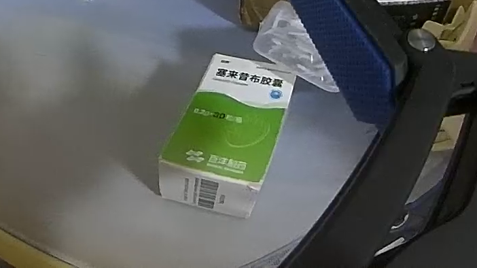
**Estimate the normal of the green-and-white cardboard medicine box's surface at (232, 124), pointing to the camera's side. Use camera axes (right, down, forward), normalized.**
x=0.08, y=-0.52, z=-0.85

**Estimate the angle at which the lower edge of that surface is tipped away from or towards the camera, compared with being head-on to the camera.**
towards by 33 degrees

